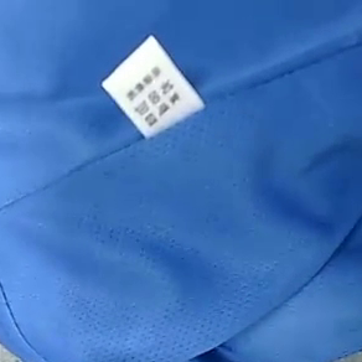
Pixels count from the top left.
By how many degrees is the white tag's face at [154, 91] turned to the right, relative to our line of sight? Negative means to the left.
6
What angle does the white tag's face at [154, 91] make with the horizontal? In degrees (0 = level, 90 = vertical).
1°
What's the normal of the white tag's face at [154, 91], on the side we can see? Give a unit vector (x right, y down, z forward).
(0.15, 0.12, -0.98)
